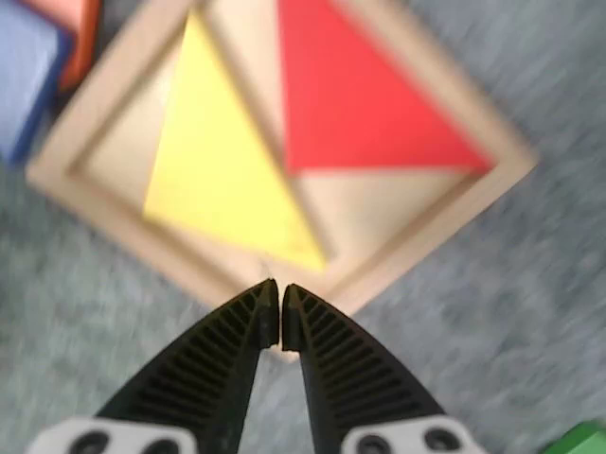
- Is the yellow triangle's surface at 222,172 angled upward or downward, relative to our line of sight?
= down
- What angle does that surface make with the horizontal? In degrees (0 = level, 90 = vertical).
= 2 degrees
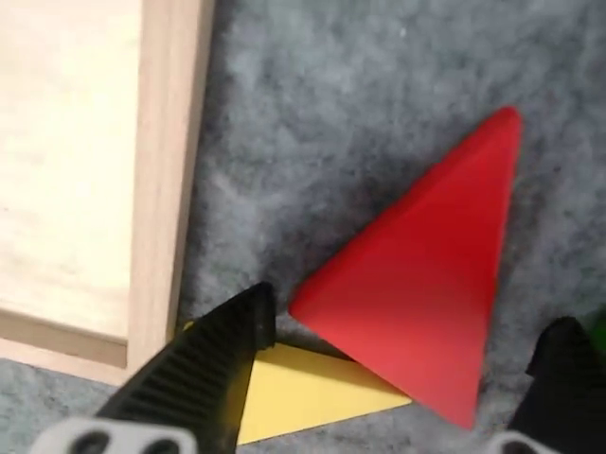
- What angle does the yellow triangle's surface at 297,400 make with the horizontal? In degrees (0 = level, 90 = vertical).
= 3 degrees
